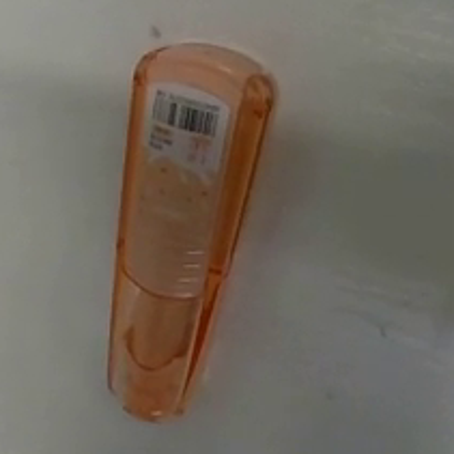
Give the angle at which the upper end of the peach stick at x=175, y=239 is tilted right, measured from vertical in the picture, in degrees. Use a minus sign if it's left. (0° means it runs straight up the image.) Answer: 11
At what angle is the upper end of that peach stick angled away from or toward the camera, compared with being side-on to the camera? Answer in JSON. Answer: {"direction": "toward", "degrees": 28}
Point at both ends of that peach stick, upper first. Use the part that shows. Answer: x=212, y=45 and x=141, y=420
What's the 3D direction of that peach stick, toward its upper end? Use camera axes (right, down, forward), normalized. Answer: x=0.20, y=-0.89, z=-0.42
